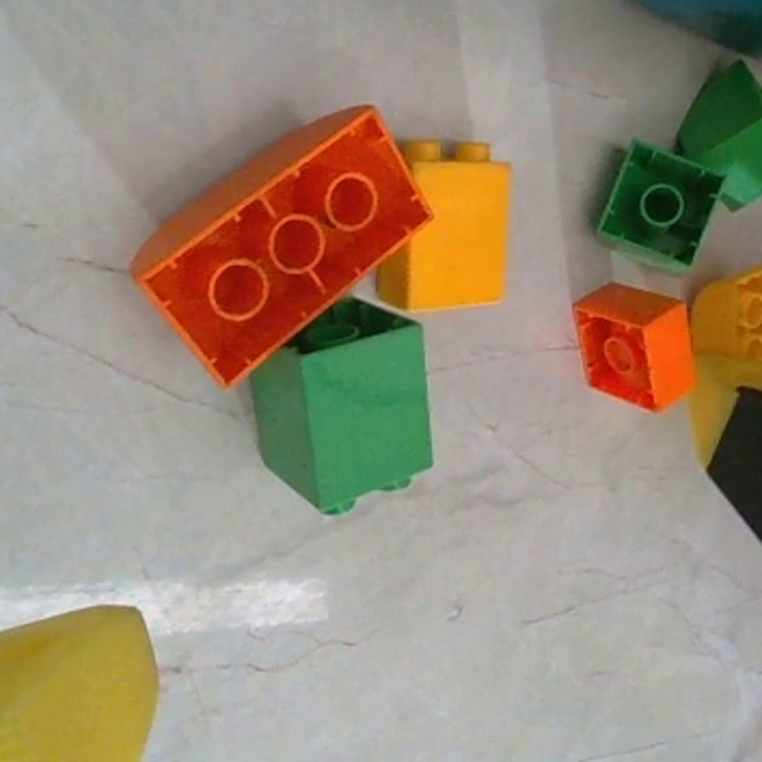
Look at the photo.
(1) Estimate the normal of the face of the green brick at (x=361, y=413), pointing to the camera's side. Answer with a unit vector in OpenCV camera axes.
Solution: x=0.50, y=0.28, z=-0.82
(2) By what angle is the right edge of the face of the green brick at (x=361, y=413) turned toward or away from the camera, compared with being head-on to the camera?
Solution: away from the camera by 30 deg
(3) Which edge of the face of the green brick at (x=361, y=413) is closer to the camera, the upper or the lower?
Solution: the upper edge
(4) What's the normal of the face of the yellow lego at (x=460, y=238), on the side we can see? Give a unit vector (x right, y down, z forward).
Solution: x=0.51, y=0.28, z=-0.81
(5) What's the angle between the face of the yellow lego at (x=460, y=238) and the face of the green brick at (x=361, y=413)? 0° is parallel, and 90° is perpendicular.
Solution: 1 deg
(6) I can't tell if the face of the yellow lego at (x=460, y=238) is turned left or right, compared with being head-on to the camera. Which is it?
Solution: right
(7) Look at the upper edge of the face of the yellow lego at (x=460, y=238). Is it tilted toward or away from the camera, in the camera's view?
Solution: toward the camera
